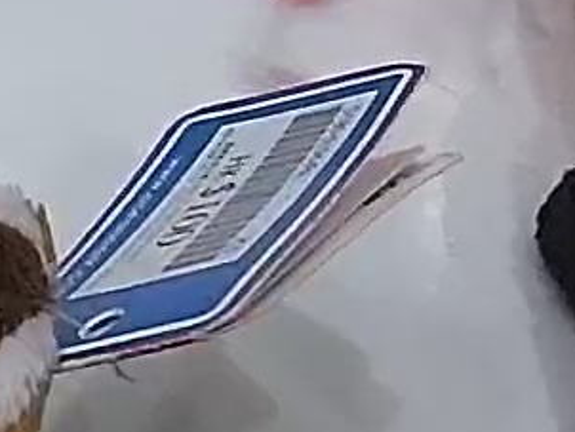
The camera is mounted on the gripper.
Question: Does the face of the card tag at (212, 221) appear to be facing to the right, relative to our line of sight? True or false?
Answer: False

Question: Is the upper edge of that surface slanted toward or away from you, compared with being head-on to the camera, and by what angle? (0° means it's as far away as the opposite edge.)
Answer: Away by 49°

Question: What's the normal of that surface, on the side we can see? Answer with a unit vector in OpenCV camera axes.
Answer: [-0.21, -0.74, -0.64]

